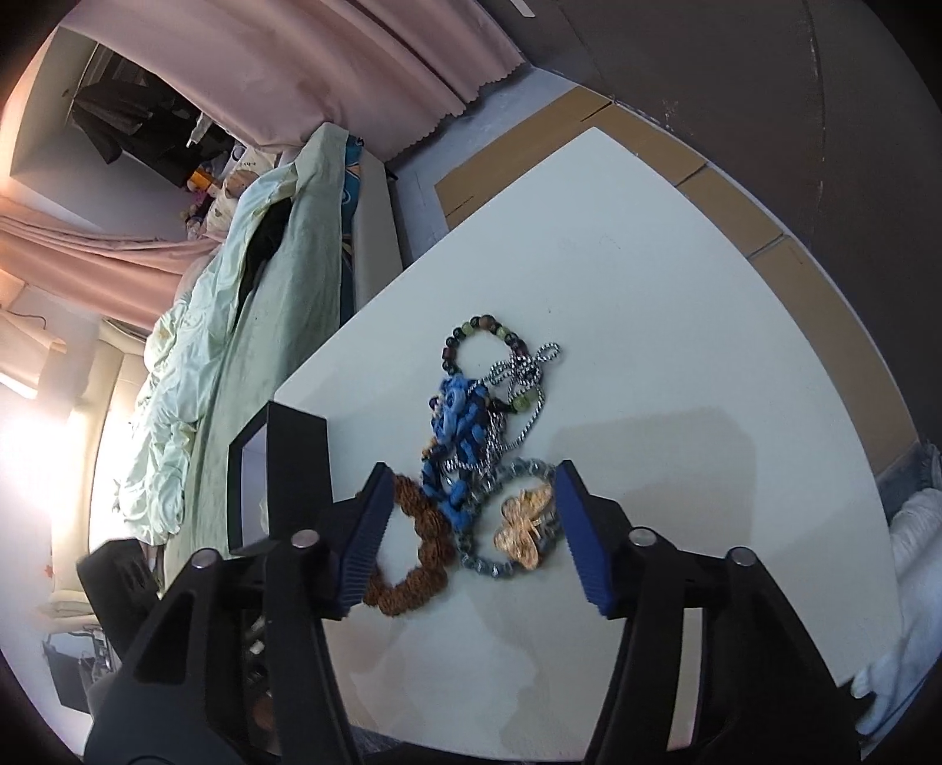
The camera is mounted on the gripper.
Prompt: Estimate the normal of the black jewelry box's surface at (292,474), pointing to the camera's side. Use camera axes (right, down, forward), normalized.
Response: [0.77, -0.49, -0.42]

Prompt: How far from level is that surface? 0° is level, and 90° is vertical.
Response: 90°

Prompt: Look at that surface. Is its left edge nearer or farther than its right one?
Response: Nearer

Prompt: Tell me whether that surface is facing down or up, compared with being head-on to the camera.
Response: Up

